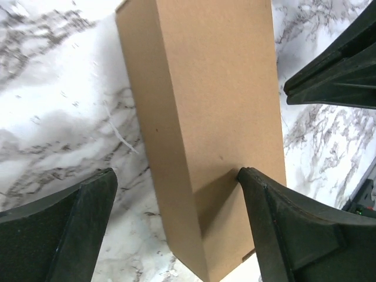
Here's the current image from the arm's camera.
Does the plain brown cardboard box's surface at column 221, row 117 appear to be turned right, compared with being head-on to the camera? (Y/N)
Y
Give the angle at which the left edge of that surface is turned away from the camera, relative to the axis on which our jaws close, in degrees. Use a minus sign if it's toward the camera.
-35
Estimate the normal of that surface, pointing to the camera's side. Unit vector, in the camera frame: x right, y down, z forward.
x=0.58, y=0.10, z=-0.81
